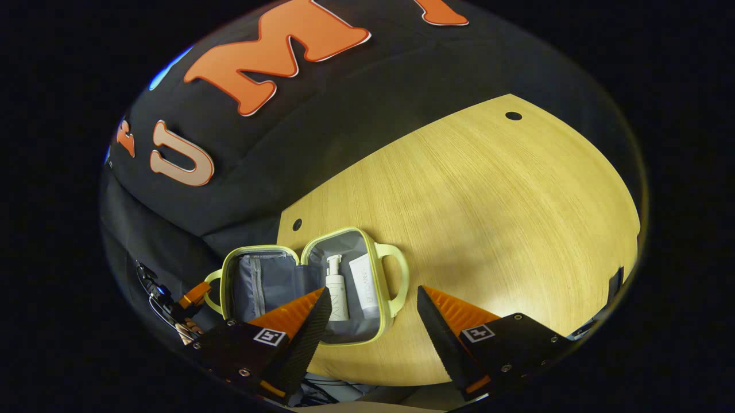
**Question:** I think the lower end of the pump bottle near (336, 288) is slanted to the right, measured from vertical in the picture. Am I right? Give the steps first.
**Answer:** Ends: lower (342, 321); upper (331, 255)
Result: yep

